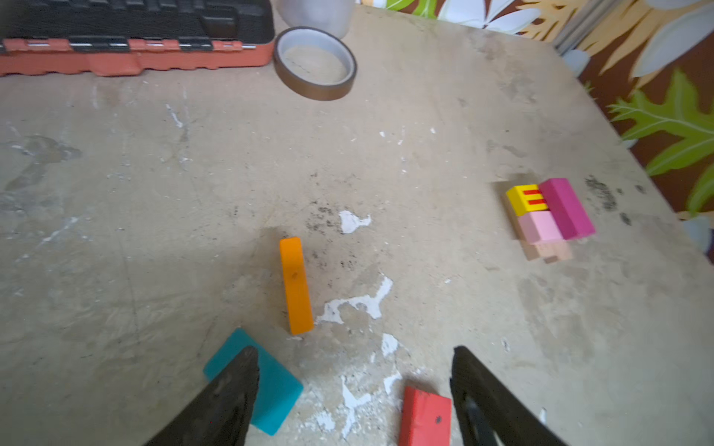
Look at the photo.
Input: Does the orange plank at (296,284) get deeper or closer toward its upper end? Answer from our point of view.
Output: deeper
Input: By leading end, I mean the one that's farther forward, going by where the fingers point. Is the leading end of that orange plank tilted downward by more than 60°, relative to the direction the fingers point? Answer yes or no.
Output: no
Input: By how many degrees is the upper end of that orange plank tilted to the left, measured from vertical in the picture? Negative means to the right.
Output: 9
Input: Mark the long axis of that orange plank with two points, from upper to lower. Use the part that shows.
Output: (289,237) and (303,333)
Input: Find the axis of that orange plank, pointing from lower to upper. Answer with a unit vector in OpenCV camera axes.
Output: [-0.24, -0.91, 0.34]
